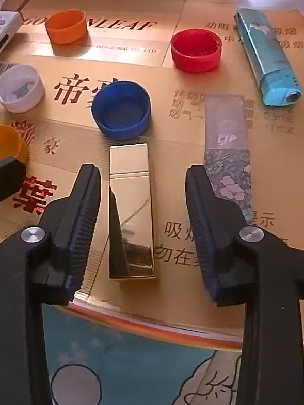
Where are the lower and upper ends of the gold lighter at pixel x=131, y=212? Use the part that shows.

x=133, y=279 and x=129, y=144

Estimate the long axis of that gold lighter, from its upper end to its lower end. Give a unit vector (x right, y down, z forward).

x=0.06, y=0.92, z=-0.38

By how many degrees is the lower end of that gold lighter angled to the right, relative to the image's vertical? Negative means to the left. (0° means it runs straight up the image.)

2

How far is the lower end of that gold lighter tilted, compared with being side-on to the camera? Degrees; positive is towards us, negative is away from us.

22

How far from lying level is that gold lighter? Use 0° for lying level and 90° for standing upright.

1 degree

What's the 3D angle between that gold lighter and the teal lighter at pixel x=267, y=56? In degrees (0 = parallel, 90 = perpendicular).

5 degrees

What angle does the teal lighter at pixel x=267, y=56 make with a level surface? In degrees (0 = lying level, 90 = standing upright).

4 degrees

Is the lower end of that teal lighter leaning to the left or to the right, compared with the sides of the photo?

right

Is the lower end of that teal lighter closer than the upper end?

yep

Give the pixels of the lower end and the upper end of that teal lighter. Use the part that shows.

x=286, y=107 and x=246, y=6

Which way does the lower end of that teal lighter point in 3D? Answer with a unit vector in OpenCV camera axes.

x=-0.01, y=0.91, z=-0.42

